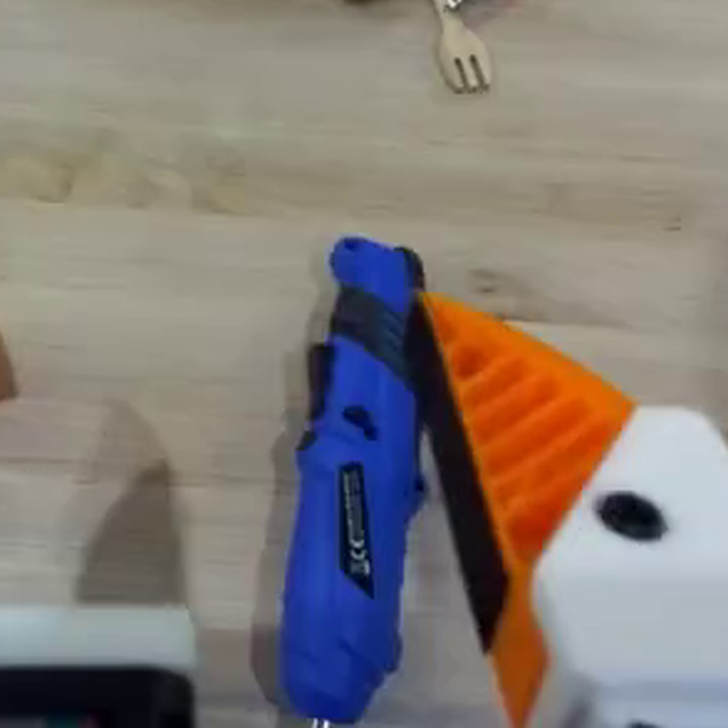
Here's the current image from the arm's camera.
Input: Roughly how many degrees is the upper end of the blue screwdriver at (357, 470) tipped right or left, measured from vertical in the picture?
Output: right by 4 degrees
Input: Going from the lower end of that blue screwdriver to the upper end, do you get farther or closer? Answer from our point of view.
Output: farther
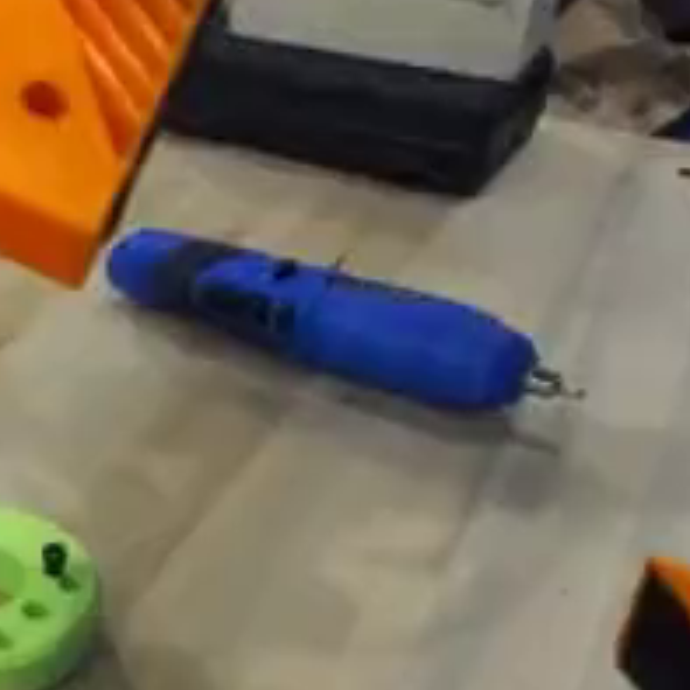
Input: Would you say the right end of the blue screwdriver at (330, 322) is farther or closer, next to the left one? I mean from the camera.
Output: closer
